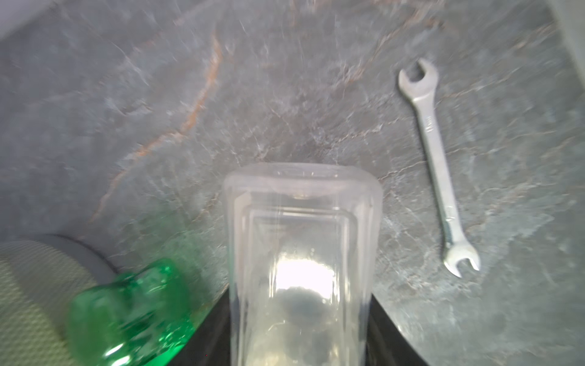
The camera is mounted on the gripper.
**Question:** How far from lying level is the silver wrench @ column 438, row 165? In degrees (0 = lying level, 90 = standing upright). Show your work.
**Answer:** Ends: upper column 413, row 61; lower column 464, row 277
Axis, lower to upper (right, down, forward): [-0.21, -0.98, 0.02]
Up: [-0.16, 0.02, -0.99]
Result: 0°

